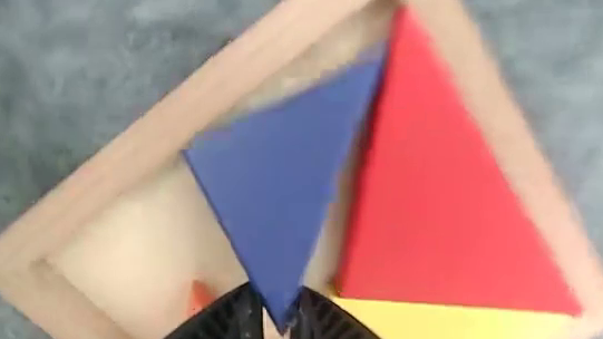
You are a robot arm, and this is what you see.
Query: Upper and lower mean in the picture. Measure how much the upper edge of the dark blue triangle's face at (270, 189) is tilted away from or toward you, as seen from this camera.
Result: toward by 4°
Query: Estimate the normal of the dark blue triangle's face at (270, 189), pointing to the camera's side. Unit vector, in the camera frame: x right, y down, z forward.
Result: x=0.05, y=0.03, z=-1.00
